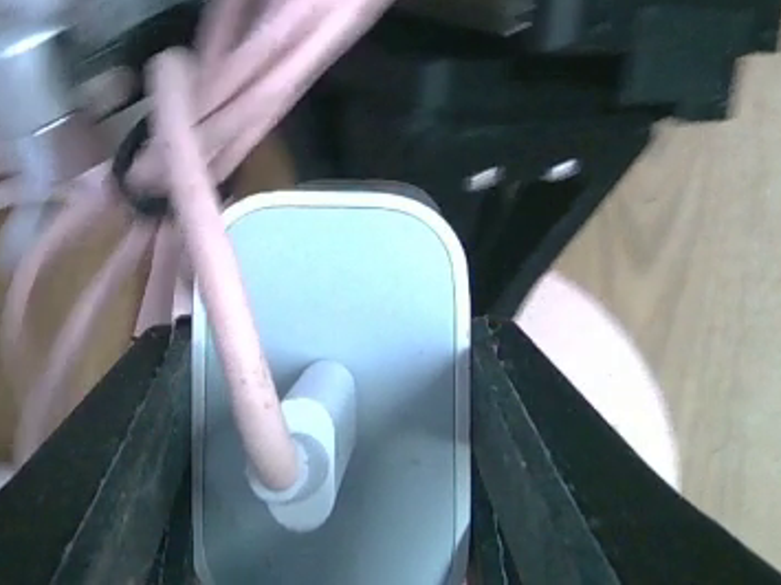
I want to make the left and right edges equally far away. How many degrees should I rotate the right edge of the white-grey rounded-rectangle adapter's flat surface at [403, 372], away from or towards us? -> turn it 4 deg away from us
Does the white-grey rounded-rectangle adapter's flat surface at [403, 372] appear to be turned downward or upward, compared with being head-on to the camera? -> downward
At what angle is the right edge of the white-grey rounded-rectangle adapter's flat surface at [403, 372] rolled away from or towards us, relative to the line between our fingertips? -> 9 deg towards us
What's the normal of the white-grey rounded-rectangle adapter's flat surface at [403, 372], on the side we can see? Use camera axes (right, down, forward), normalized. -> (-0.09, 0.11, -0.99)
